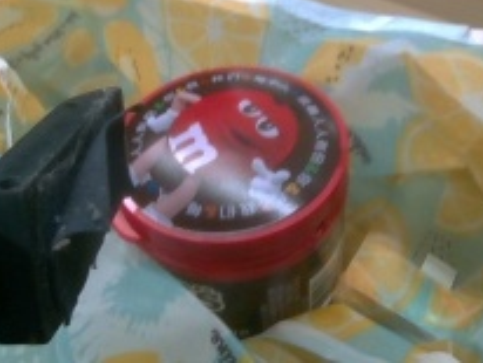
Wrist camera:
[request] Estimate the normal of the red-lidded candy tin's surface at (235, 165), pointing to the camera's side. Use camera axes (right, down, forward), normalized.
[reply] x=-0.10, y=-0.55, z=-0.83
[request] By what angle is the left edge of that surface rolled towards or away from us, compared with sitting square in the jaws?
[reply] away by 4°
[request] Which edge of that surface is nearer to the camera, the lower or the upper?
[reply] lower
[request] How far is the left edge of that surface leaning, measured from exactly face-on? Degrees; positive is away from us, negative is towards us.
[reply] 8
